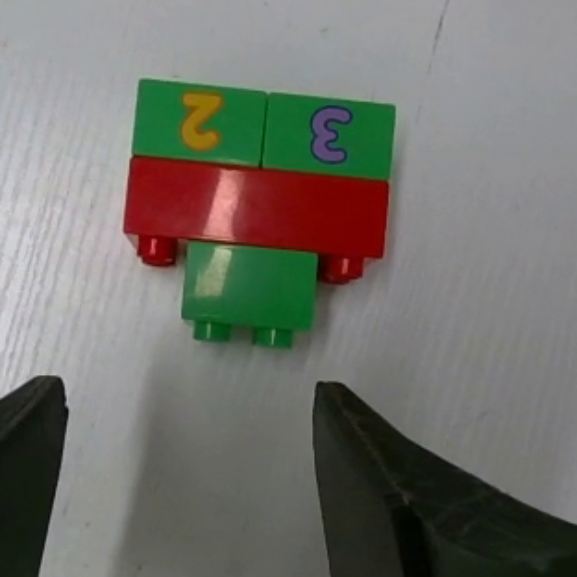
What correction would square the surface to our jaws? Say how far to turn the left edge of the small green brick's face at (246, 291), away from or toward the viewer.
0 deg
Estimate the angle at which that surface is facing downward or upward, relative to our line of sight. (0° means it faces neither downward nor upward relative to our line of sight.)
Up by 2 deg
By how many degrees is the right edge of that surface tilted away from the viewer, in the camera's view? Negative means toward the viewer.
2
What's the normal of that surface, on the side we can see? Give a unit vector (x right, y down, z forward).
[0.10, -0.05, -0.99]
